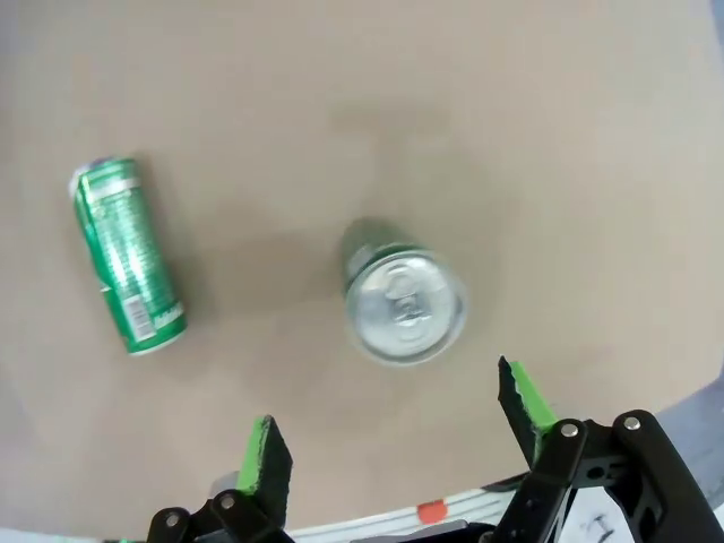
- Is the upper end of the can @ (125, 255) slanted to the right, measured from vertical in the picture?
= No.
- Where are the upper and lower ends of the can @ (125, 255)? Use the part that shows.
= (98, 159) and (159, 348)
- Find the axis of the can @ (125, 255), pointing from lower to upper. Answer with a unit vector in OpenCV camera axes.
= [-0.24, -0.94, -0.24]
